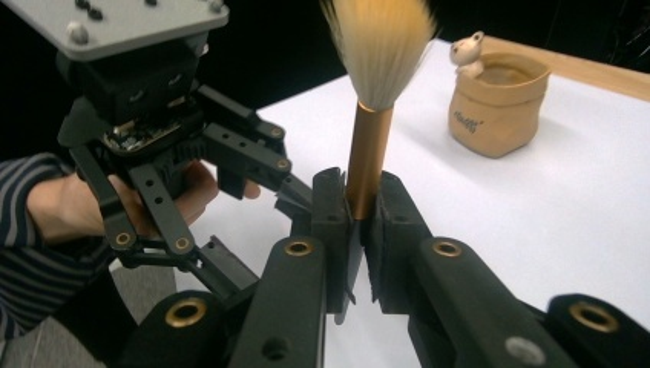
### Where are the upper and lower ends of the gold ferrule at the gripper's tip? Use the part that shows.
(375, 105) and (357, 218)

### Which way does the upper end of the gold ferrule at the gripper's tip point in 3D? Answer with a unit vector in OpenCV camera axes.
(0.07, -0.83, -0.56)

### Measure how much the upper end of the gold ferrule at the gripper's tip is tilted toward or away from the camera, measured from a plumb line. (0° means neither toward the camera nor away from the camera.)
away by 7°

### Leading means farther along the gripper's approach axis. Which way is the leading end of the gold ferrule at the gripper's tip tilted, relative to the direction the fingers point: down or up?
down

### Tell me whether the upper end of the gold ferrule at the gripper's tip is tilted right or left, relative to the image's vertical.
right

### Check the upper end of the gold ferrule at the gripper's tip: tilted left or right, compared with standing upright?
right

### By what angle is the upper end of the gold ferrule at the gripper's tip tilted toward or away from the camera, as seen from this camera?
toward by 31°

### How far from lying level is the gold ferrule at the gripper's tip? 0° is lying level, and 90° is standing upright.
74°

